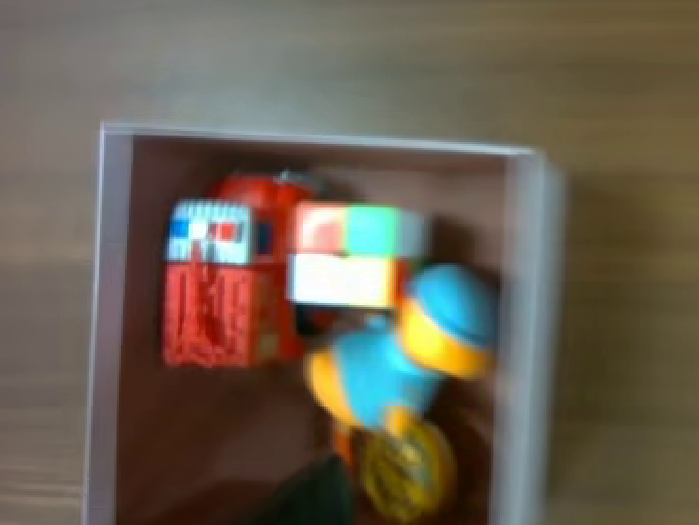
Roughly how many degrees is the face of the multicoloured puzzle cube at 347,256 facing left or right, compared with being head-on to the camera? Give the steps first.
Normal (right, down, forward): x=-0.43, y=0.01, z=-0.90
Result: 25° left
